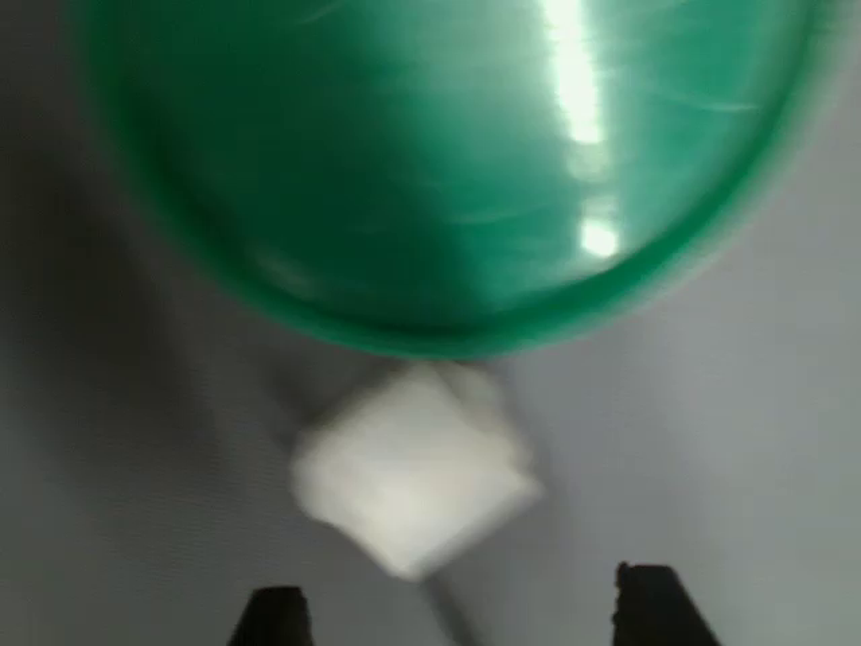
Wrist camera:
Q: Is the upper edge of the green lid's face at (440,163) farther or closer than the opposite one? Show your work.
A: Normal (right, down, forward): (0.07, 0.41, -0.91)
Result: closer
